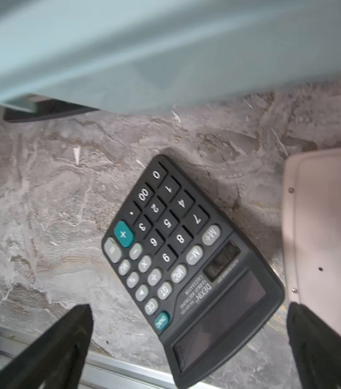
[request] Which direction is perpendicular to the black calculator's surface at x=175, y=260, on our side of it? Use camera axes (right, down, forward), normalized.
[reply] (-0.59, 0.00, -0.80)
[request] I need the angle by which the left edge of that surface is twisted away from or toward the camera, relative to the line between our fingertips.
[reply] 31° away
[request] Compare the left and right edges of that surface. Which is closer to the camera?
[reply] right
